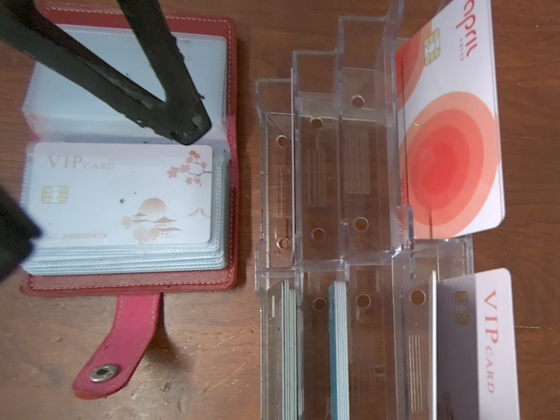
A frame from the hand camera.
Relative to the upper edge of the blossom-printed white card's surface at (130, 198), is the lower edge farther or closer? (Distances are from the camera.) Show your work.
Normal (right, down, forward): (-0.26, -0.31, -0.91)
Result: Closer

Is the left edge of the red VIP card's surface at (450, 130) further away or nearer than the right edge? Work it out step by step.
Normal (right, down, forward): (-0.92, -0.12, -0.37)
Result: Further away

